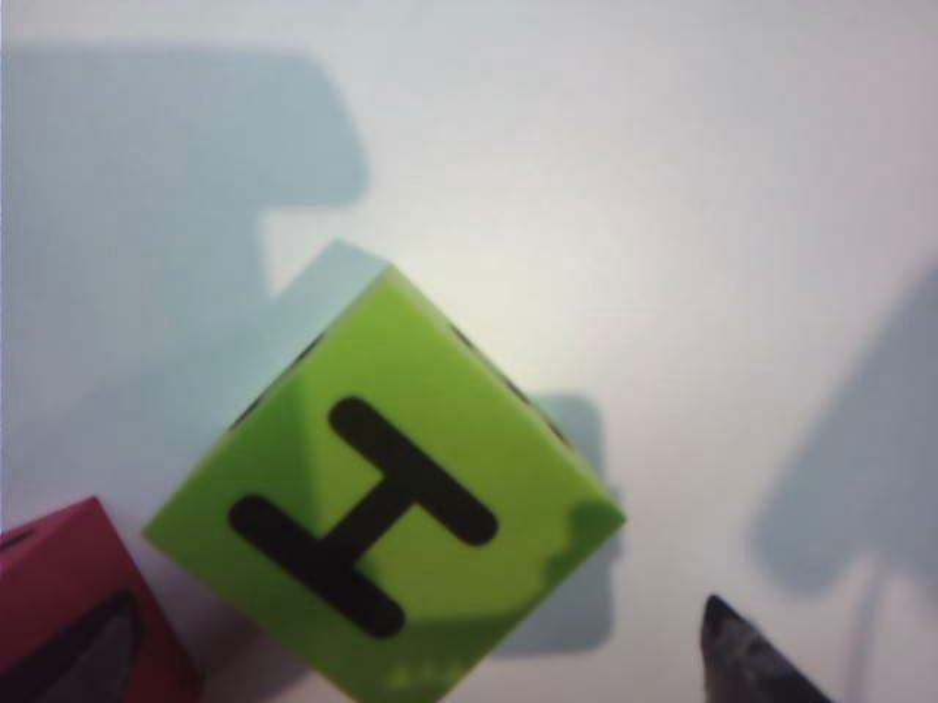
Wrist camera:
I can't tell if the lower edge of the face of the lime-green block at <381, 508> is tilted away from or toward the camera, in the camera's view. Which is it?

Away from the camera

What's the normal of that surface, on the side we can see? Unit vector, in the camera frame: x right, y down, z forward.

x=0.10, y=0.17, z=-0.98

